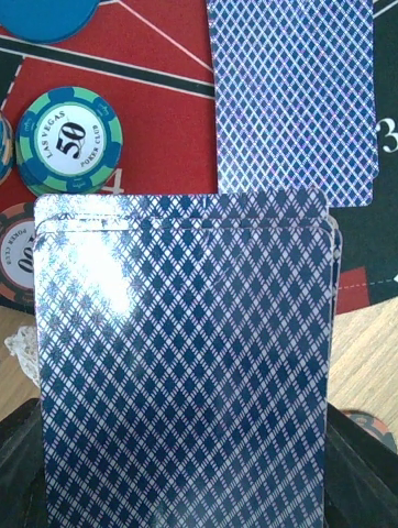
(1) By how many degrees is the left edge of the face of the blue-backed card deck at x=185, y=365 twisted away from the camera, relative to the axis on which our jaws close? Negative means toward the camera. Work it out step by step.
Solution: Normal (right, down, forward): (0.04, 0.09, -1.00)
Line between the fingertips: (1.00, -0.01, 0.05)
Result: 1
